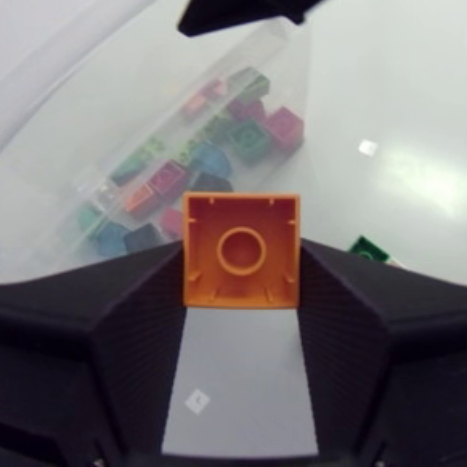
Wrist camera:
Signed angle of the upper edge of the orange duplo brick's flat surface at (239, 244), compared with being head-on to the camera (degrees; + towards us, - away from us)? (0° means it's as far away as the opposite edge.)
6
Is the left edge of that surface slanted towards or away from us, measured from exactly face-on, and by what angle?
2° away.
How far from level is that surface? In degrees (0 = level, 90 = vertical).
28°.
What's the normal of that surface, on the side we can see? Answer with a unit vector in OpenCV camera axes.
(-0.05, 0.07, -1.00)
